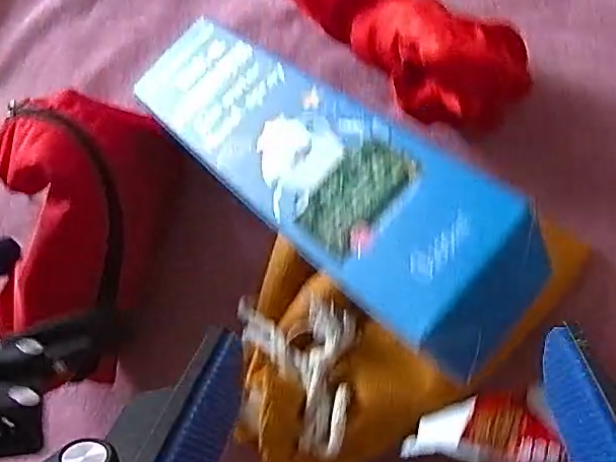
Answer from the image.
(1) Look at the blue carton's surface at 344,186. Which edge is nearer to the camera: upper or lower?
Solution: Lower
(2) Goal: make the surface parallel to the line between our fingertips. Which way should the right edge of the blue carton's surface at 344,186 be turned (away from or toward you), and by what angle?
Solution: Turn it away from me by 23 deg
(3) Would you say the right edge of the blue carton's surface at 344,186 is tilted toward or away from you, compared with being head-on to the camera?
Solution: Toward
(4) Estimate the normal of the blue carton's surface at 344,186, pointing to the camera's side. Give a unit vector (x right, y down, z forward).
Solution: x=-0.49, y=-0.40, z=-0.78
